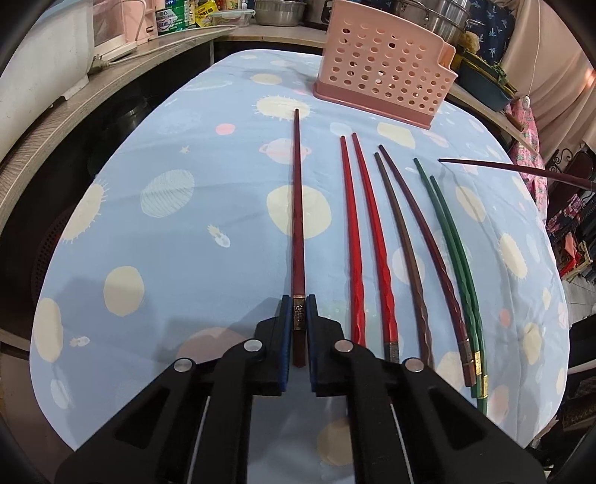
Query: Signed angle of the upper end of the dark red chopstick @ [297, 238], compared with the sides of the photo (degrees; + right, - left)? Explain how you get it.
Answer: Ends: upper [295, 108]; lower [299, 367]
Result: -1
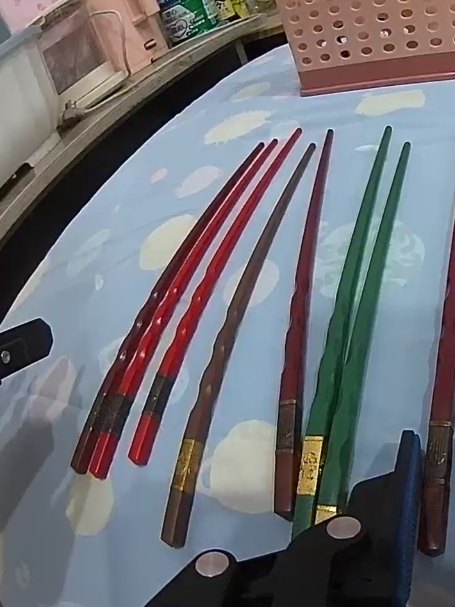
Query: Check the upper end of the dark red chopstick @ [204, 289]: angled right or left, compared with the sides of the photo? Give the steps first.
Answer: Ends: upper [301, 128]; lower [135, 463]
Result: right
